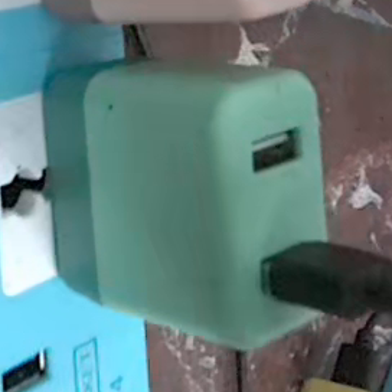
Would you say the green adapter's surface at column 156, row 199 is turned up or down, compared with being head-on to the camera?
Down

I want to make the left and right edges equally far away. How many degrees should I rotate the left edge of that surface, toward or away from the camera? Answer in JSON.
{"turn": "toward", "degrees": 44}

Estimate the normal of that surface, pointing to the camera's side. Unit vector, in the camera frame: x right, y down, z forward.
x=-0.65, y=0.22, z=-0.73

